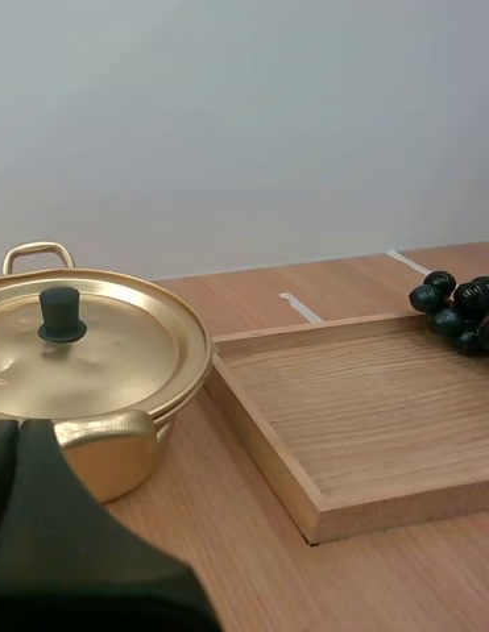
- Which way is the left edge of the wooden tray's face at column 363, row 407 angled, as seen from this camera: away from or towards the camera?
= towards
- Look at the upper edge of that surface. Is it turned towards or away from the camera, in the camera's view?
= away
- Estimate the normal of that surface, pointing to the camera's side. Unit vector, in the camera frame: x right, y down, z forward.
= x=0.12, y=-0.87, z=-0.48
